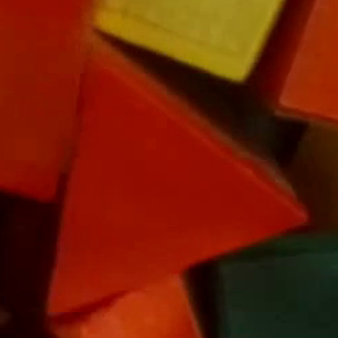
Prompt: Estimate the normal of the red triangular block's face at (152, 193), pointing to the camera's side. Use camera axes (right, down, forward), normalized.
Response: x=0.25, y=0.37, z=-0.90

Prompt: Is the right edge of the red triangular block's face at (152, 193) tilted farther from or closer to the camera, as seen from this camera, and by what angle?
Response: Farther by 15°.

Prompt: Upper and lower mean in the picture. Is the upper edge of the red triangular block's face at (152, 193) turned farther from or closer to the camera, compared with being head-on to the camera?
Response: Closer.

